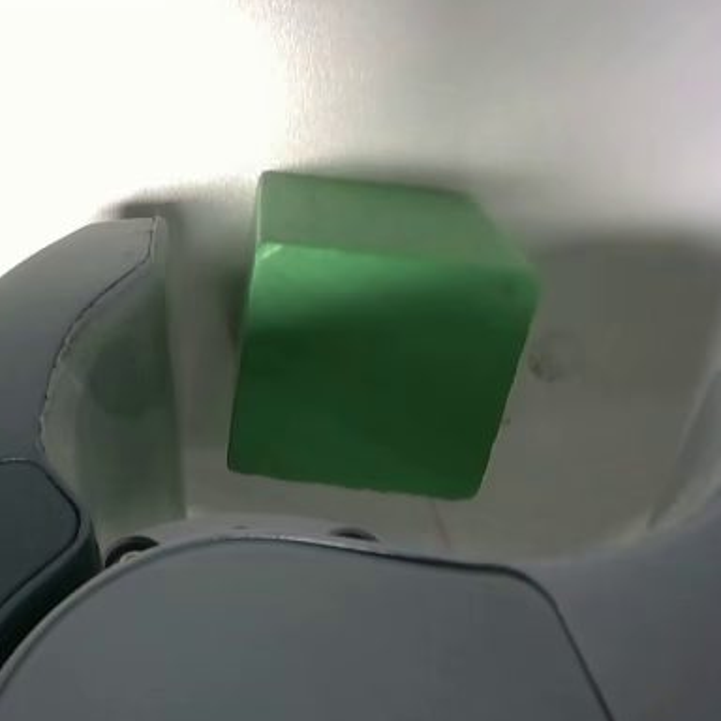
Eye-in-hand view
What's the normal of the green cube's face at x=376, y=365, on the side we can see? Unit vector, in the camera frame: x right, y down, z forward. [0.11, 0.43, -0.90]
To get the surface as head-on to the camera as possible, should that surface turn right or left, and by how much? turn it 8° left
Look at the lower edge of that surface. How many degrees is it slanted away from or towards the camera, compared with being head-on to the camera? 26° away
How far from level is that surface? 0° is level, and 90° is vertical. 3°
